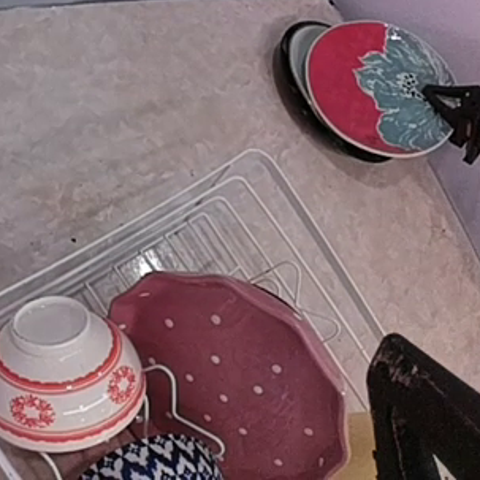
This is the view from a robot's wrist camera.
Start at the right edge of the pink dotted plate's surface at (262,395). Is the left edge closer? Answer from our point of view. no
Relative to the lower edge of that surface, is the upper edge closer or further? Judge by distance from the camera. closer
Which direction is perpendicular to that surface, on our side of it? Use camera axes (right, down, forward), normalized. (-0.41, 0.39, -0.82)
